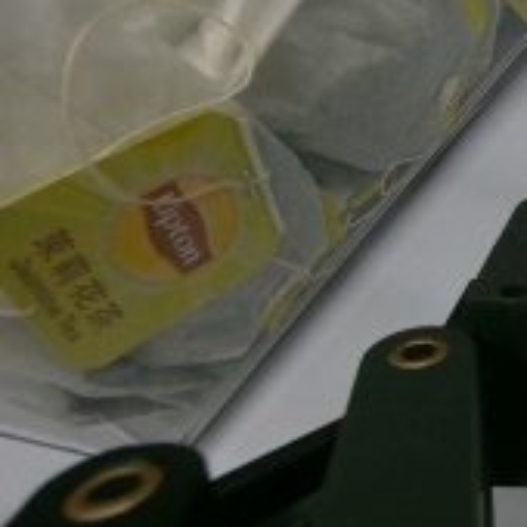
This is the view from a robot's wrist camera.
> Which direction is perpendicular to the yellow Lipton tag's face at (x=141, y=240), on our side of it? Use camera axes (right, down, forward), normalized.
[0.57, 0.41, -0.71]
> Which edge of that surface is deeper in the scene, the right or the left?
Right.
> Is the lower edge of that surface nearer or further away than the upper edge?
Further away.
